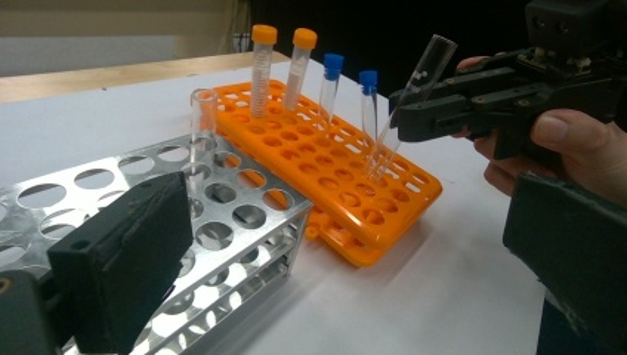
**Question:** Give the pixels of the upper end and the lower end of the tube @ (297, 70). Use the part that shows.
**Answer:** (307, 28) and (288, 110)

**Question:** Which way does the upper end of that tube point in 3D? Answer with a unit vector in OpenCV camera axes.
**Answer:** (0.24, -0.68, -0.70)

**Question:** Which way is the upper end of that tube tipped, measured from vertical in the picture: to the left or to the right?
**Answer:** to the right

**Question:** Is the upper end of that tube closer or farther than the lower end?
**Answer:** closer

